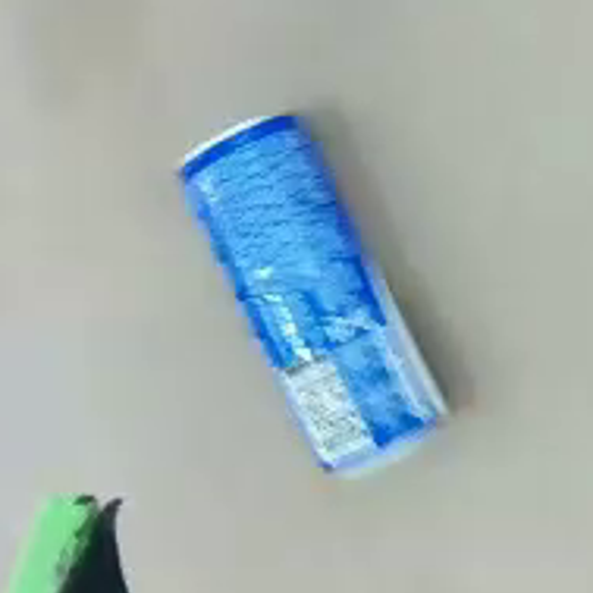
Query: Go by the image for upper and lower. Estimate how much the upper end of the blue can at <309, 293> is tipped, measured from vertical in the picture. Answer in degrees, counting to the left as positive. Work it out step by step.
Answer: Ends: upper <229, 130>; lower <392, 455>
Result: 27
